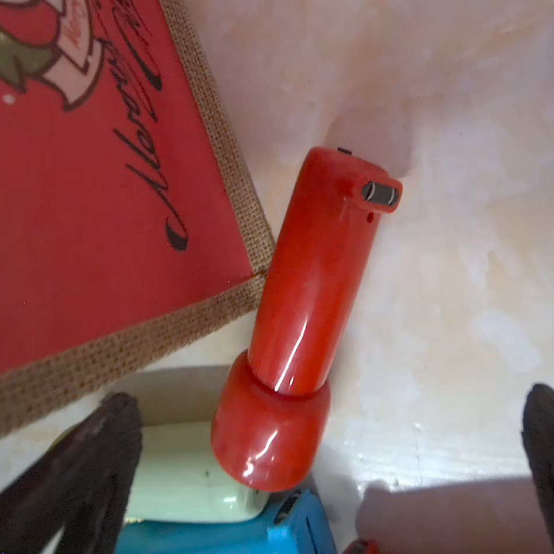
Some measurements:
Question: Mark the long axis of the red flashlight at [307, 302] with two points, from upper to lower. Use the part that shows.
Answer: [355, 153] and [249, 486]

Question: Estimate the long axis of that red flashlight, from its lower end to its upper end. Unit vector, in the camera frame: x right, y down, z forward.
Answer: [0.29, -0.91, -0.30]

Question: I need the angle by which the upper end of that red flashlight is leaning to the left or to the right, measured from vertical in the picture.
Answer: Right by 18 degrees

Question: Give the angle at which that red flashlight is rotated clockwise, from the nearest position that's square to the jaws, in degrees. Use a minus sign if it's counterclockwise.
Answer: 20

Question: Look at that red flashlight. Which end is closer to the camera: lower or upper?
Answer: Upper

